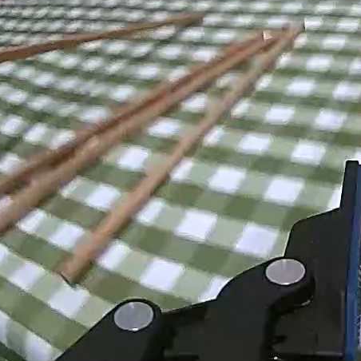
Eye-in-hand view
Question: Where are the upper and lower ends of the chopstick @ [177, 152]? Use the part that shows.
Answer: [298, 29] and [64, 278]

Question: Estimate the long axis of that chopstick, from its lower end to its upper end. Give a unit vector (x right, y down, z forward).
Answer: (0.57, -0.63, 0.52)

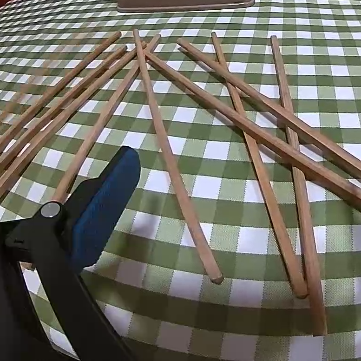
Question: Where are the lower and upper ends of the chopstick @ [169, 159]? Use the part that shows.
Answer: [219, 283] and [135, 29]

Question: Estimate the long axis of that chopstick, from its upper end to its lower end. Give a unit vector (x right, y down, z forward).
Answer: (0.27, 0.81, -0.52)

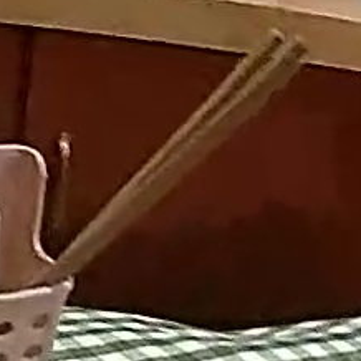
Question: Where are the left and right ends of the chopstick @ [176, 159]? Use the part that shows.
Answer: [50, 277] and [295, 37]

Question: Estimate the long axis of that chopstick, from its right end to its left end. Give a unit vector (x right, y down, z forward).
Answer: (-0.72, 0.65, 0.25)

